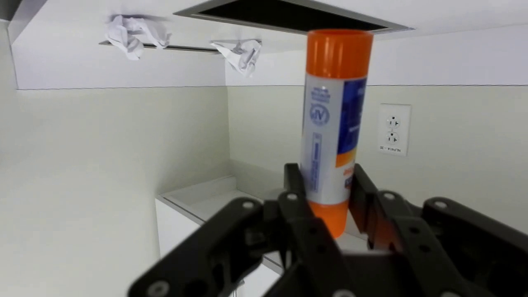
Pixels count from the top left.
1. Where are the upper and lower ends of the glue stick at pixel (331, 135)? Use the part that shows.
(340, 29) and (323, 236)
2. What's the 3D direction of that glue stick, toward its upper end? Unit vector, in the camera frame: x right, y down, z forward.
x=-0.01, y=-0.92, z=-0.39
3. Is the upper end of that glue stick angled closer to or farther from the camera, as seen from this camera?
Closer
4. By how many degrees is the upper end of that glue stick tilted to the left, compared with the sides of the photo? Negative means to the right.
-5
